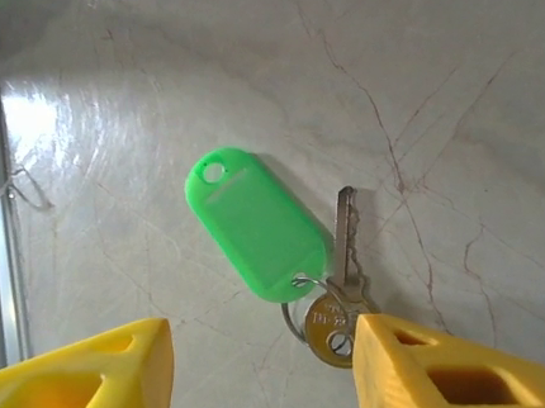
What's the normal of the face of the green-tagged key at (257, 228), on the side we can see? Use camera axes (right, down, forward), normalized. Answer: x=-0.30, y=-0.18, z=-0.94
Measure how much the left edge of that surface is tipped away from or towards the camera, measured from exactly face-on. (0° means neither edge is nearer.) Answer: away by 19°
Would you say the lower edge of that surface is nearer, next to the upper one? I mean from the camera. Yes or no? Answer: yes
